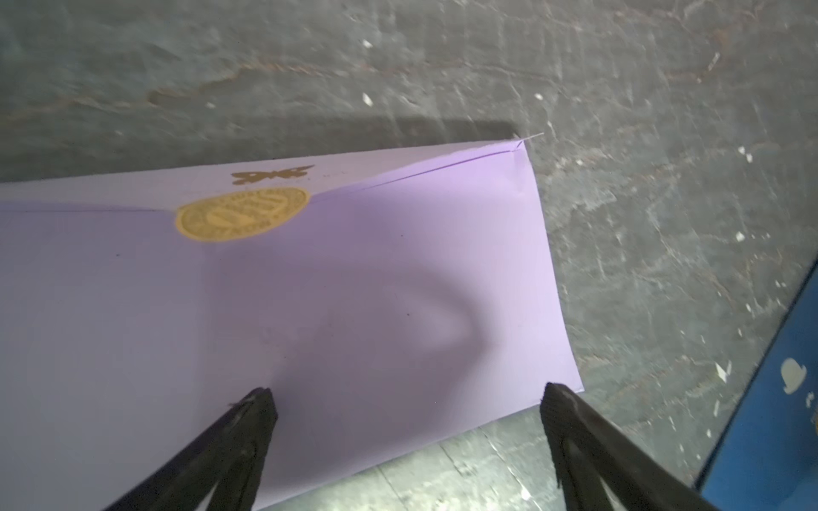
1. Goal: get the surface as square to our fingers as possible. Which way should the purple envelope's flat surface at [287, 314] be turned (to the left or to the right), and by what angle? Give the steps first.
Normal (right, down, forward): x=0.24, y=-0.09, z=-0.97
Fingers: x=0.00, y=-0.48, z=0.88
Result: turn it 17° left
